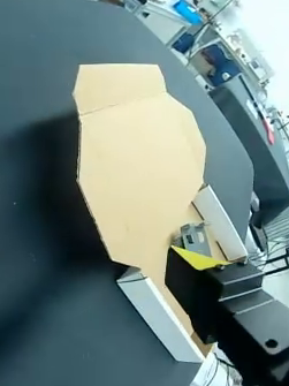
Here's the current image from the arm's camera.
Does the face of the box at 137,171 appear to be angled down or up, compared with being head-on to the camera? Up
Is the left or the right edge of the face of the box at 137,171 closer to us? Left
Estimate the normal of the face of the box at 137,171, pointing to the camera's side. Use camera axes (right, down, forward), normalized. (0.82, -0.16, -0.55)
